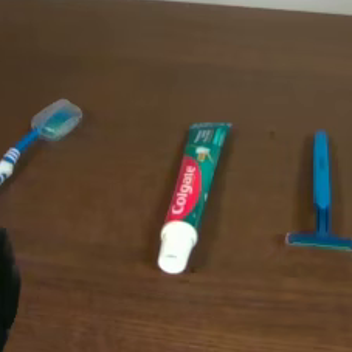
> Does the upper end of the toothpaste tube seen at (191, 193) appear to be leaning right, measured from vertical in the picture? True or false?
True.
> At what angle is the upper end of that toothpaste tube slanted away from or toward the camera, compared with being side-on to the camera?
Away by 49°.
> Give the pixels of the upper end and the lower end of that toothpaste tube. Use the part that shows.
(213, 119) and (168, 272)
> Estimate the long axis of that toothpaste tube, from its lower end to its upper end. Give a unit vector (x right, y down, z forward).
(0.21, -0.62, 0.75)
